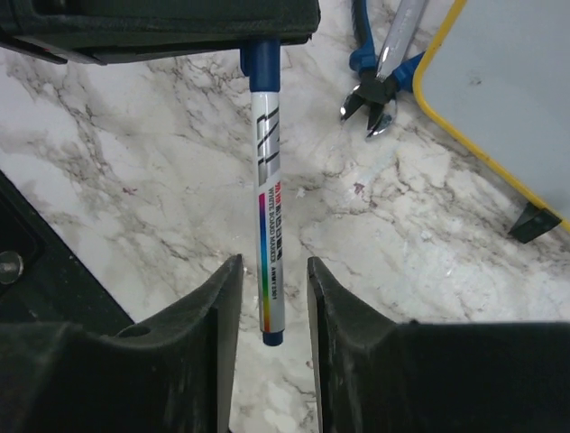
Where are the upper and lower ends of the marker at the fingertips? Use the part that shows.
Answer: (263, 40) and (273, 346)
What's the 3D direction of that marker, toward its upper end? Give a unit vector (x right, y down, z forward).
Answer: (-0.02, -0.97, -0.24)
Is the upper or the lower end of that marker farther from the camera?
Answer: Lower
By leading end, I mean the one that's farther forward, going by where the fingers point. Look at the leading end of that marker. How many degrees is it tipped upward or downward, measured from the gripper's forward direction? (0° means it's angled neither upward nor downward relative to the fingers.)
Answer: Up by 55 deg
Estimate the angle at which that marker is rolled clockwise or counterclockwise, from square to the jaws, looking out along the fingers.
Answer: 0 deg
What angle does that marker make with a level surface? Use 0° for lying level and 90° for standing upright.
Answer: 20 deg
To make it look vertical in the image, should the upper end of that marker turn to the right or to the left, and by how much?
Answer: Turn it right by 2 deg
